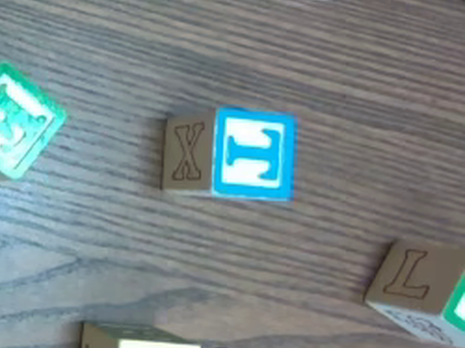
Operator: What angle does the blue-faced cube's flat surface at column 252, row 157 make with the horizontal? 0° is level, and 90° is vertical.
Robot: 2 degrees
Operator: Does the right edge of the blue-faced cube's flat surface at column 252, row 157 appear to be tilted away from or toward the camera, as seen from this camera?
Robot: away
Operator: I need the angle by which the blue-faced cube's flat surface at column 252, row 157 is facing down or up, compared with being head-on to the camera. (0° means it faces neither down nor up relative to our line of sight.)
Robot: up by 6 degrees
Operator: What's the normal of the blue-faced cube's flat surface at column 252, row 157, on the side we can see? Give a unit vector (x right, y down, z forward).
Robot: [0.58, -0.06, -0.81]
